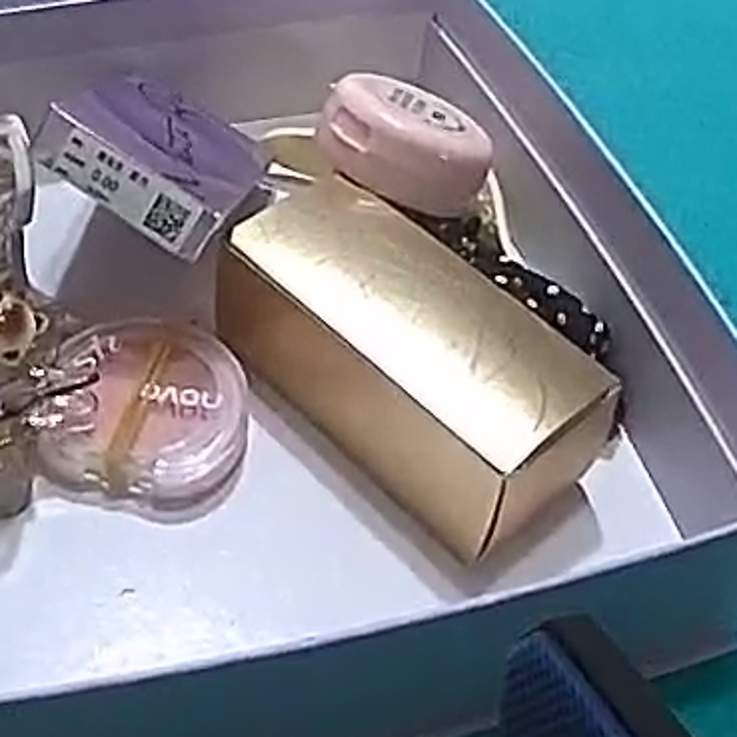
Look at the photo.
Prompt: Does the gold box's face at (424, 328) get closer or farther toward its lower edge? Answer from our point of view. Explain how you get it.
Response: Normal (right, down, forward): [0.10, -0.64, -0.76]
Result: closer

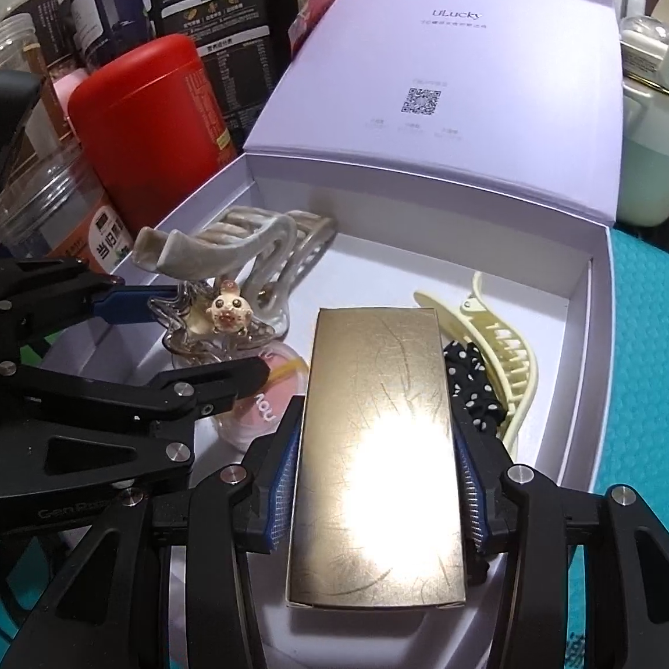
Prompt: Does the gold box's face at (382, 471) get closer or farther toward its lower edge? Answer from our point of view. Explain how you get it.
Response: Normal (right, down, forward): [-0.13, -0.61, -0.78]
Result: closer

